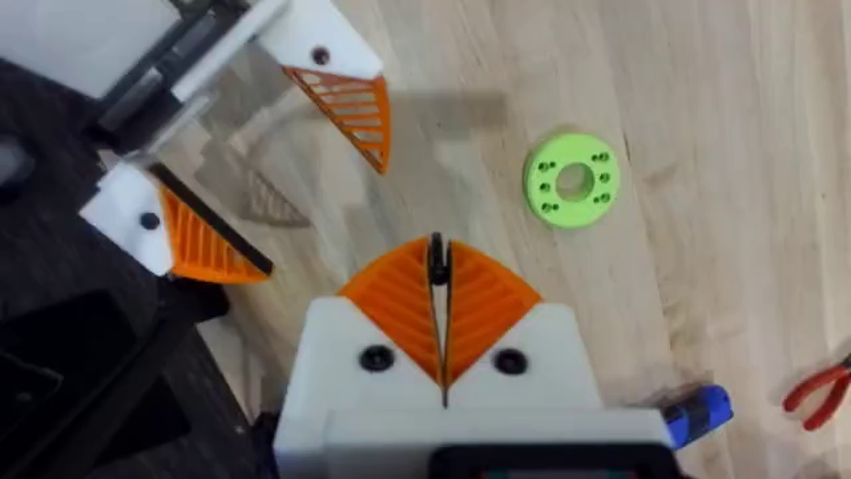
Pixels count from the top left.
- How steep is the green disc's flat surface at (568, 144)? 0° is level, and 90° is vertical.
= 1°.
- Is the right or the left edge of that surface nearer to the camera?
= Left.
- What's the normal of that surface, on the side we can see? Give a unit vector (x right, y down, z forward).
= (0.10, 0.28, -0.95)
